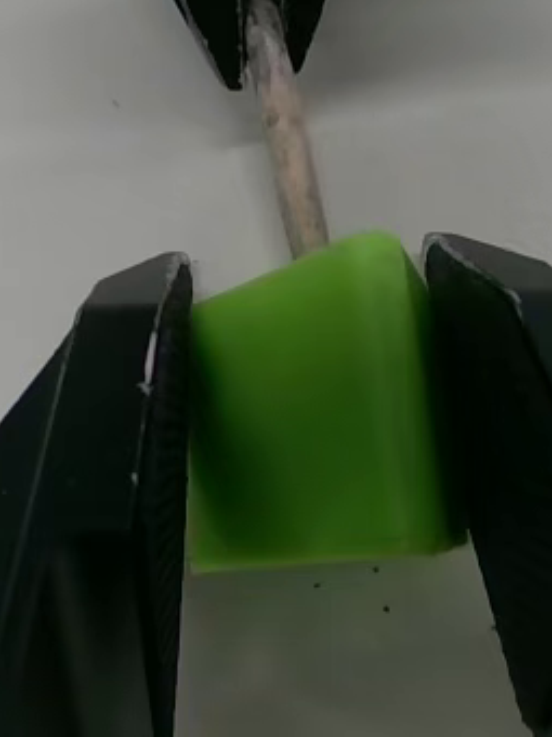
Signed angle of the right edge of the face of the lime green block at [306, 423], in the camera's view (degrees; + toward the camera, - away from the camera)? 34
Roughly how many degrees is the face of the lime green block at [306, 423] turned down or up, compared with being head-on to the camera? 3 degrees down
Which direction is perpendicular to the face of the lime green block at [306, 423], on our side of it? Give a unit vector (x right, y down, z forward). [-0.58, 0.00, -0.81]
